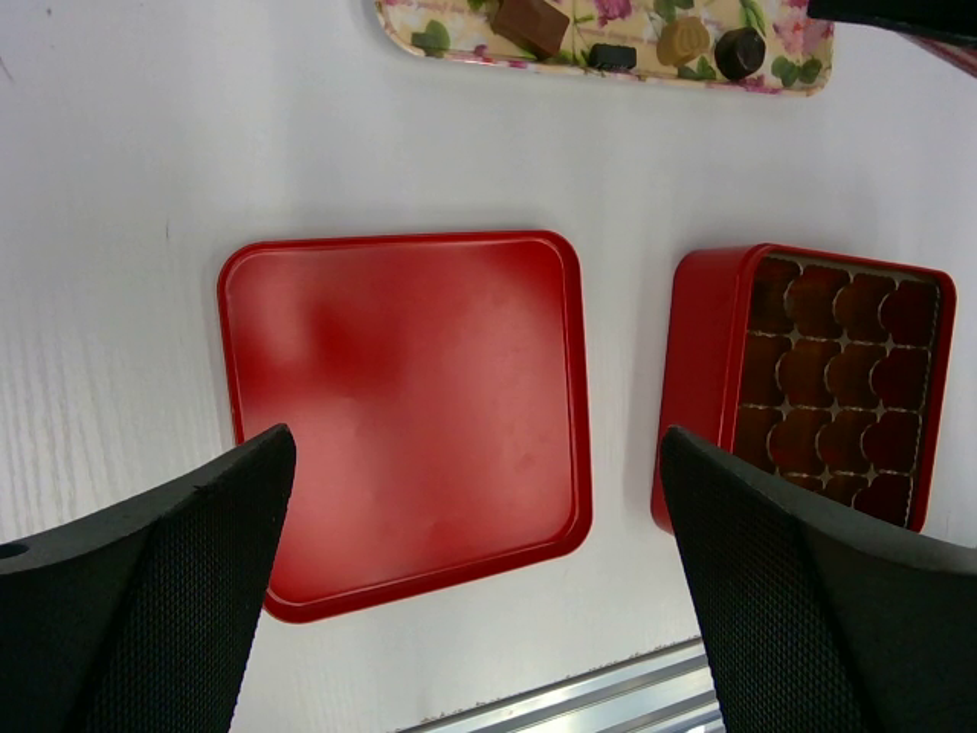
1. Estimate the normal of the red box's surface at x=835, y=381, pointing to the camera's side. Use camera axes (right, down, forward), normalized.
(0.35, 0.12, -0.93)
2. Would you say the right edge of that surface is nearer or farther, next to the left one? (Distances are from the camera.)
Farther
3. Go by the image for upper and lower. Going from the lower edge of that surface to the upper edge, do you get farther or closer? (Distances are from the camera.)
Closer
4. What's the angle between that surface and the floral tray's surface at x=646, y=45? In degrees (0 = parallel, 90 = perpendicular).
2°
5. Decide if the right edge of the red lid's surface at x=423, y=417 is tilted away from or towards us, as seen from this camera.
Away
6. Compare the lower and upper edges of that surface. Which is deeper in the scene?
Lower
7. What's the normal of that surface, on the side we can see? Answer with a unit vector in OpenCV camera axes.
(0.38, 0.11, -0.92)
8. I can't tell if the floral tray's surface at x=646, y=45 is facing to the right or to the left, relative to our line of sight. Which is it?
Right
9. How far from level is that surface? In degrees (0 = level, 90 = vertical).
1°
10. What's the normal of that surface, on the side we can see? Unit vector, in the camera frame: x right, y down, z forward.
(0.38, 0.13, -0.91)
